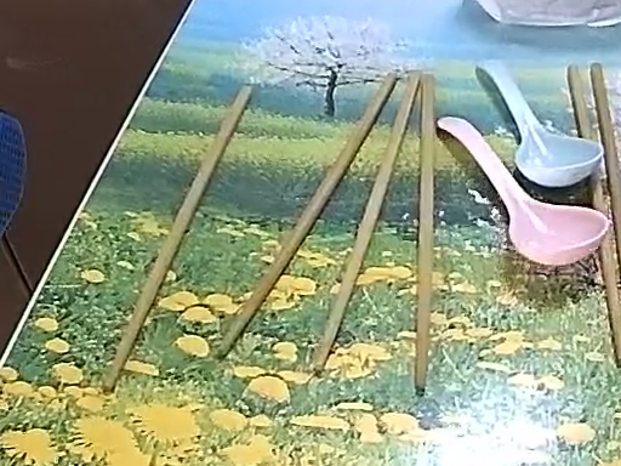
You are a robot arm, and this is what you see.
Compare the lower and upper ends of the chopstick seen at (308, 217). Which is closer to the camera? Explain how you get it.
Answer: Ends: upper (394, 74); lower (219, 356)
Axis, lower to upper (right, down, forward): [0.41, -0.69, 0.60]
Result: lower
